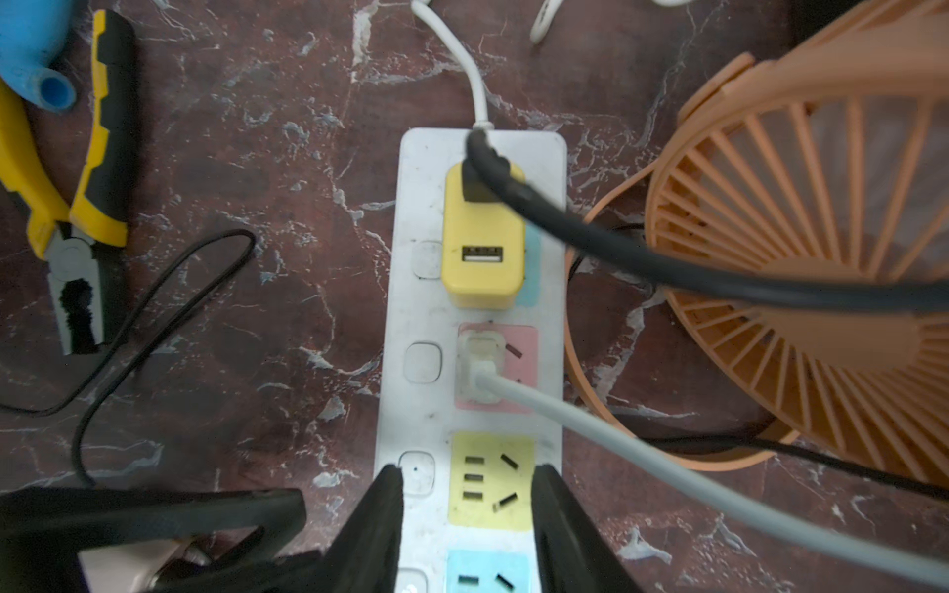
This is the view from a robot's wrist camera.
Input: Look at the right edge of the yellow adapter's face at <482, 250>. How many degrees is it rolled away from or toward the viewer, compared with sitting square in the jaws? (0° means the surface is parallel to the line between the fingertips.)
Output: 3° toward
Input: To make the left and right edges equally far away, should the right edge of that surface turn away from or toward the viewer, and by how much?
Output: turn it 1° away from the viewer
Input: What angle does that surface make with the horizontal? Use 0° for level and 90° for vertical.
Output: 4°
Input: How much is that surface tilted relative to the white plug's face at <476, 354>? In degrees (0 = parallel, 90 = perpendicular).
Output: 2°
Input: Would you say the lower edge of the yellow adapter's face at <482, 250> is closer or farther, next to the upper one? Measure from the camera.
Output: closer
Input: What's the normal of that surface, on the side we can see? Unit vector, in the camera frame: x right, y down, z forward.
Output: [-0.03, -0.09, -1.00]
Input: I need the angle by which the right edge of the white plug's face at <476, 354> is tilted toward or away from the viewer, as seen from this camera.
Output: 2° toward
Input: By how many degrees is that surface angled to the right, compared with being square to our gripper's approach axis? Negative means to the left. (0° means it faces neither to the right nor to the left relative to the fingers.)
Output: -4
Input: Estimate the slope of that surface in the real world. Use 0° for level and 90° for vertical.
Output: 5°
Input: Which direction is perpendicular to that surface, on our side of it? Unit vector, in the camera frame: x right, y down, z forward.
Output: [-0.05, -0.07, -1.00]
